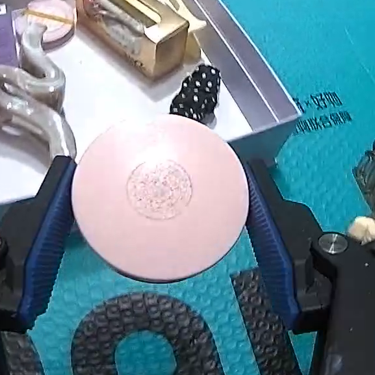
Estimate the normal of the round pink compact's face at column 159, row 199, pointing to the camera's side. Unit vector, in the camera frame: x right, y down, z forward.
x=0.15, y=-0.29, z=-0.95
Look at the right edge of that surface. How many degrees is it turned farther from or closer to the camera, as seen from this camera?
Farther from the camera by 5 deg
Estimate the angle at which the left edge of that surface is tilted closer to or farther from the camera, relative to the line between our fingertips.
Closer to the camera by 3 deg
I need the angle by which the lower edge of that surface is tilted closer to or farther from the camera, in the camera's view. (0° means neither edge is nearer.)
Closer to the camera by 15 deg
